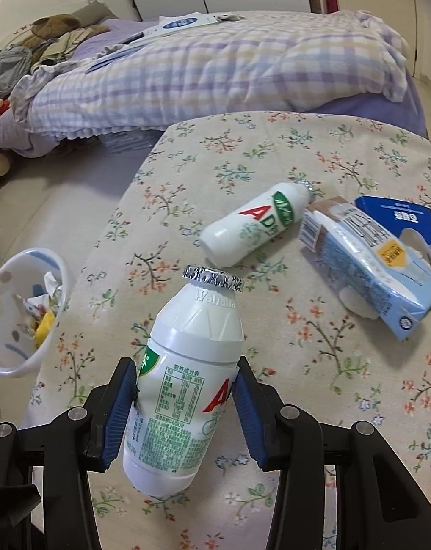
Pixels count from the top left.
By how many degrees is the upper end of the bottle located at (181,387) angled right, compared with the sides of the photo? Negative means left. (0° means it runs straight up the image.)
14

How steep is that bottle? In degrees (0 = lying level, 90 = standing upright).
20 deg.

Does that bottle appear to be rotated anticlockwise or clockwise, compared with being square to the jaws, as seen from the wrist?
Clockwise.

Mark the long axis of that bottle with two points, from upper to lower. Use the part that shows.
(207,275) and (153,497)

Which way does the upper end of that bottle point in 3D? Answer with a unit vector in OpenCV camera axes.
[0.22, -0.97, 0.10]

